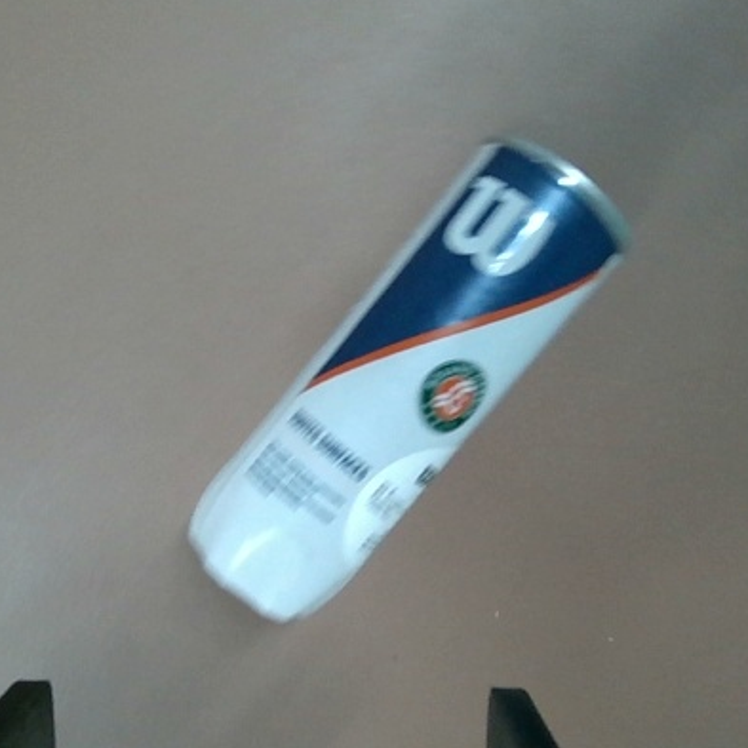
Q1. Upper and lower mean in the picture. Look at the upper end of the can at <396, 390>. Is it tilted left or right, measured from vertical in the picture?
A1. Right

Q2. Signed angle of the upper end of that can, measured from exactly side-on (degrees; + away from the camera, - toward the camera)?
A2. 1

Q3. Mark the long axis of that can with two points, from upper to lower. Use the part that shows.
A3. <574, 167> and <232, 594>

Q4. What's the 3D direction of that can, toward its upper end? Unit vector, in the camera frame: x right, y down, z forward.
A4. (0.62, -0.78, 0.01)

